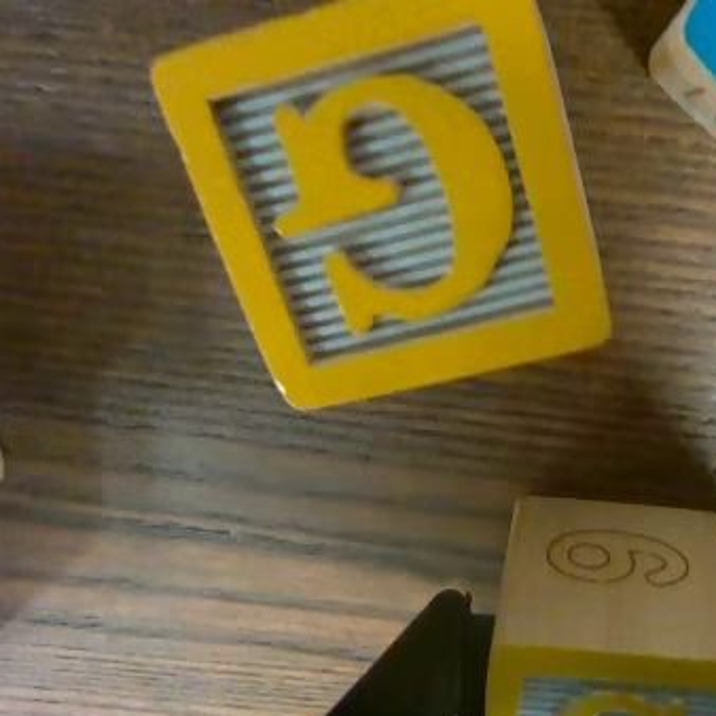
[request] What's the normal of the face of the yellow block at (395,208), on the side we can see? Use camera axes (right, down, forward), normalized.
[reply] x=-0.32, y=0.24, z=-0.92
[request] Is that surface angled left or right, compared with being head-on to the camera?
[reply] Left
